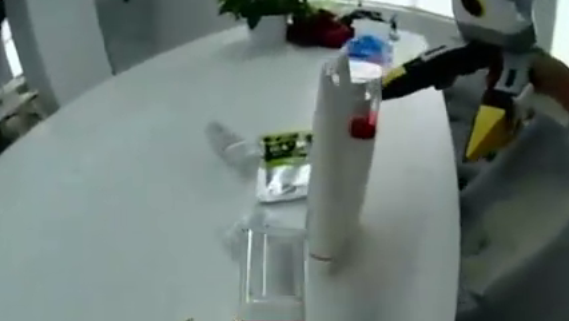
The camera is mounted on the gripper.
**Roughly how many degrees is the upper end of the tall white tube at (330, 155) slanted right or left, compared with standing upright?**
0°.

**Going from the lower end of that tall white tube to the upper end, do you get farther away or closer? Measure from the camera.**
Closer.

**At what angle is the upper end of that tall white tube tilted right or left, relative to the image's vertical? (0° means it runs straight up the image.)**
Right by 4°.

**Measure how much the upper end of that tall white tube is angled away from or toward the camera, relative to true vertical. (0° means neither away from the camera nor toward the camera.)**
0°.

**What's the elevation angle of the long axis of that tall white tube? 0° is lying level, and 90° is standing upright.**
90°.

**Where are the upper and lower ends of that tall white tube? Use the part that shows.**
(334, 50) and (320, 260)

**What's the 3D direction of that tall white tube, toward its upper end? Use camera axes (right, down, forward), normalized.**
(-0.04, -0.81, -0.58)

